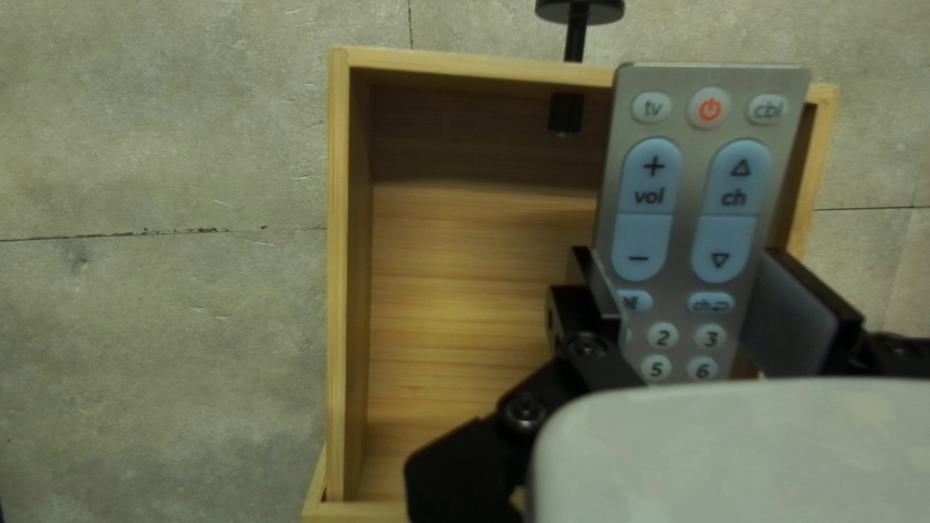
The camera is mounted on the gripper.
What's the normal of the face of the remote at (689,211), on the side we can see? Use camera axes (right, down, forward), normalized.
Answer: (-0.03, 0.41, -0.91)
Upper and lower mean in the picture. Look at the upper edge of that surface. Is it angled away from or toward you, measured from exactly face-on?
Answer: toward
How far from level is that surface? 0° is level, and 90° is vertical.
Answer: 8°
